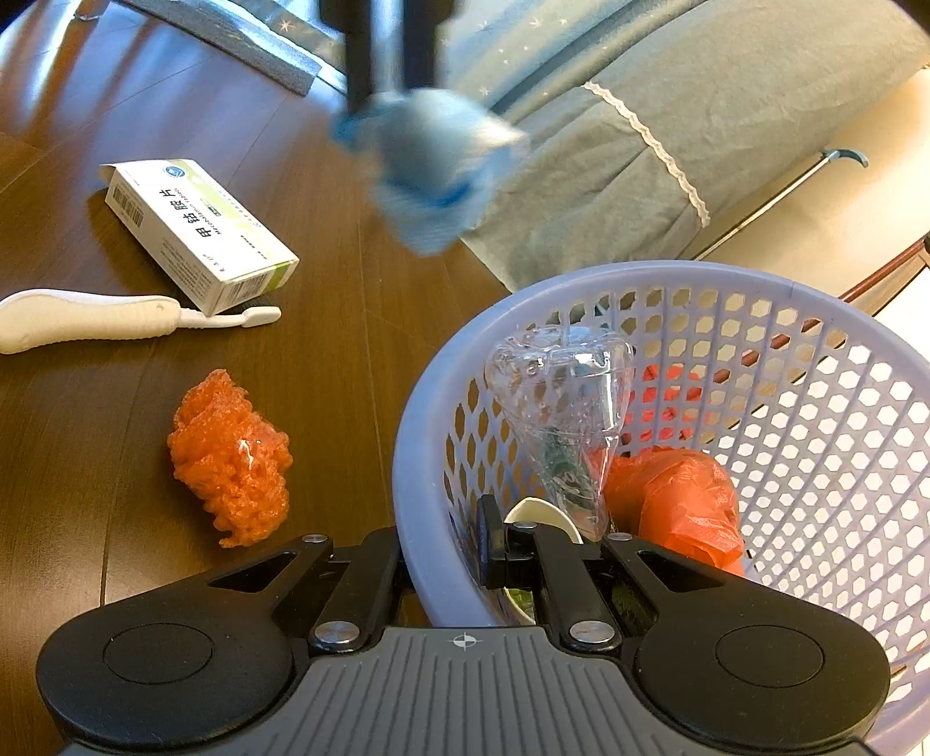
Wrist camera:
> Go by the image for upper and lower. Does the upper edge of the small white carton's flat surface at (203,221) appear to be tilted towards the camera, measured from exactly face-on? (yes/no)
No.
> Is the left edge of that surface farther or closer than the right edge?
Closer.
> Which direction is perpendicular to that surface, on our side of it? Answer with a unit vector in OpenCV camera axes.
[0.64, -0.62, -0.45]
